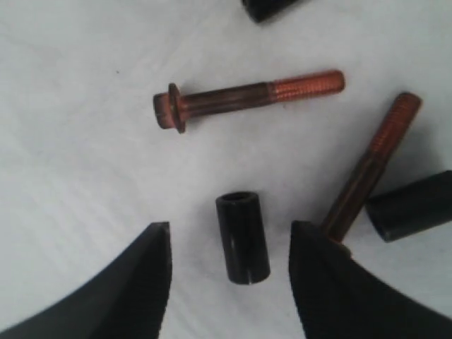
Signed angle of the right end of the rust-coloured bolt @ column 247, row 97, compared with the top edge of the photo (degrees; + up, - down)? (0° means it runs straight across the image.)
10

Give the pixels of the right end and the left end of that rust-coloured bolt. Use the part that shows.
column 344, row 79 and column 155, row 114

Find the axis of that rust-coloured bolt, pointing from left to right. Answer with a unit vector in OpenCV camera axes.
(0.98, -0.17, -0.03)

